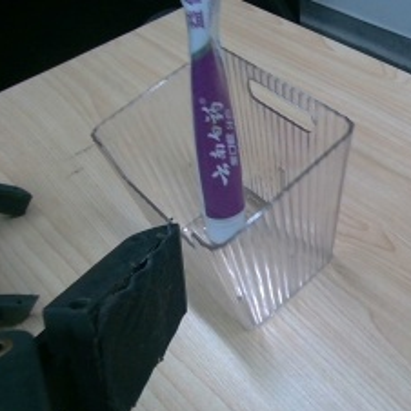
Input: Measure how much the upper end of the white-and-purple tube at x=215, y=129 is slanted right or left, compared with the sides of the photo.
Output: Left by 7°.
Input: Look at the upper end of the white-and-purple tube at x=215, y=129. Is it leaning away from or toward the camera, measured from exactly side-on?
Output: Toward.
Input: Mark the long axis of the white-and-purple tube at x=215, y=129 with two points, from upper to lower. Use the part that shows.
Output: x=198, y=0 and x=230, y=241
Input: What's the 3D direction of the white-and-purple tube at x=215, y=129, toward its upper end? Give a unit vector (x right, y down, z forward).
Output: [-0.13, -0.80, -0.58]
